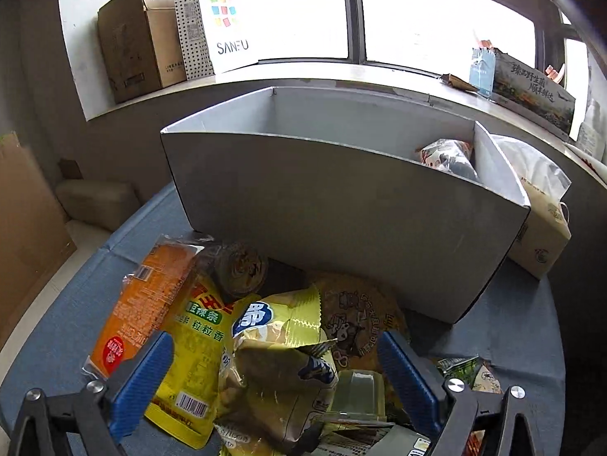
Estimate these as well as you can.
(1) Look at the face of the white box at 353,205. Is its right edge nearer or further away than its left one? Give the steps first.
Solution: Normal (right, down, forward): (-0.44, 0.57, -0.69)
Result: nearer
